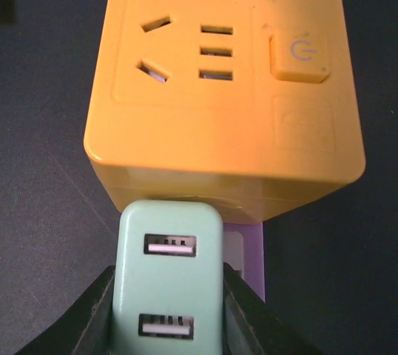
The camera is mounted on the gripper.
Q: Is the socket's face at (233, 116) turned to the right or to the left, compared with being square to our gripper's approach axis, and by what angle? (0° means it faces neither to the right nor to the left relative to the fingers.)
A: To the right by 1 degree
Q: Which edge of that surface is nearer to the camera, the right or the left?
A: The left edge
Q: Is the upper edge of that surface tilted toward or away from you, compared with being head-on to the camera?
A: Away from me
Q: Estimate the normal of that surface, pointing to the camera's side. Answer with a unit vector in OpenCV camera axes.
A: x=0.13, y=-0.27, z=-0.95
